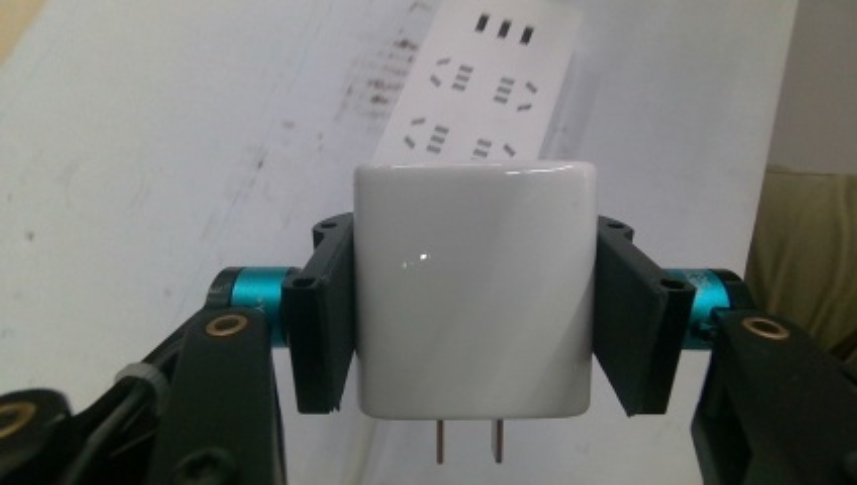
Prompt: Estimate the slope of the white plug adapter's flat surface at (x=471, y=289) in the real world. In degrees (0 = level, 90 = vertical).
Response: 21 degrees

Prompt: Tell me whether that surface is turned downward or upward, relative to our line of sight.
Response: Down

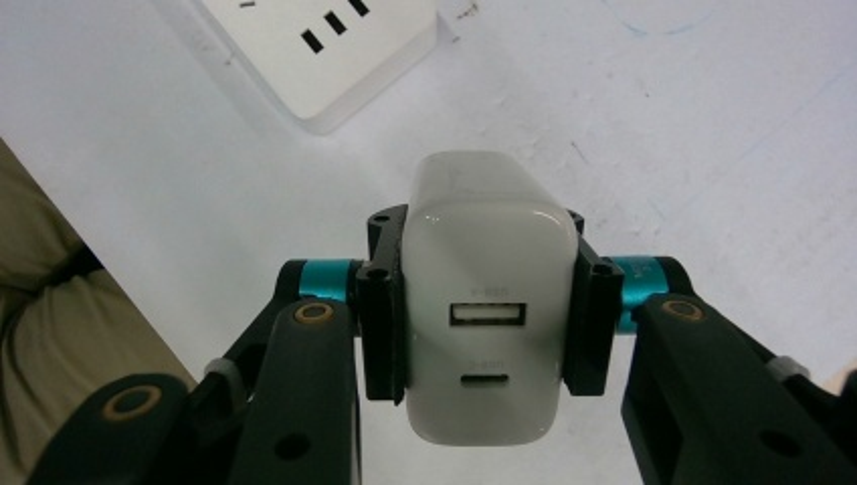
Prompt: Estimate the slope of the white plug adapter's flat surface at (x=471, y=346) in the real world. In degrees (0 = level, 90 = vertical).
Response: 21 degrees

